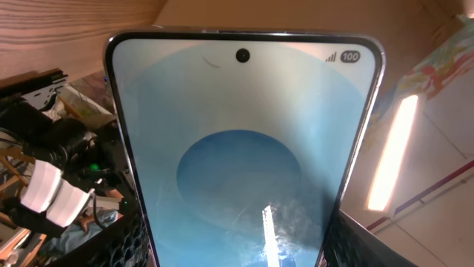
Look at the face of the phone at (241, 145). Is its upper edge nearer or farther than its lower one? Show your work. Normal (right, down, forward): x=-0.01, y=0.47, z=-0.88
Result: Nearer
